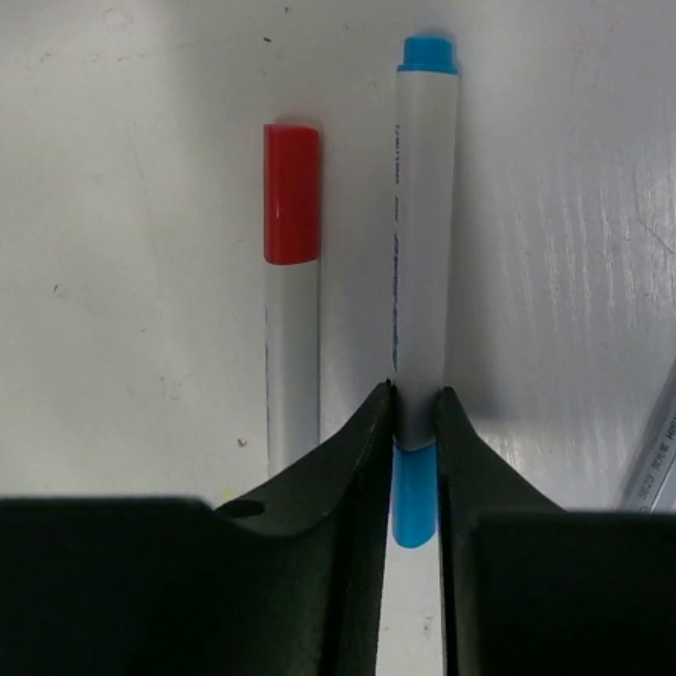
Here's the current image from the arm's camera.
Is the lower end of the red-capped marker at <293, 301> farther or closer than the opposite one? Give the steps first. Ends: lower <294, 473>; upper <292, 125>
Axis, upper to lower (right, down, forward): x=-0.03, y=0.88, z=0.47
Result: farther
